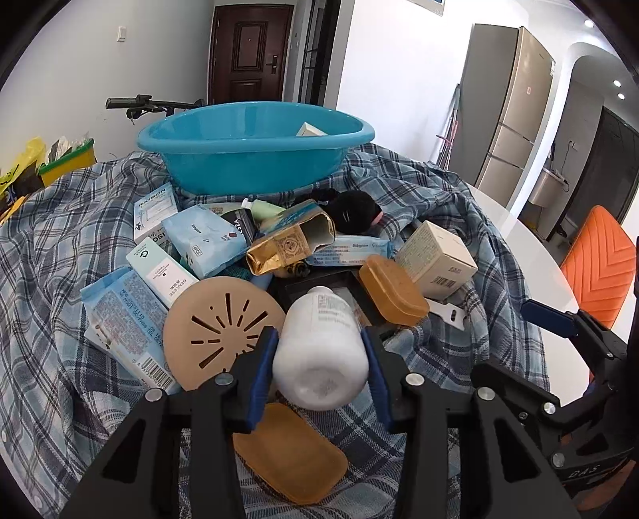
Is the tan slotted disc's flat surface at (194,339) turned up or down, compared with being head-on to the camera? up
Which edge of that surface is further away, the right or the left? the right edge
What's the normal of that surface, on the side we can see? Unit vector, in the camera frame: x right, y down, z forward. (0.61, -0.45, -0.65)
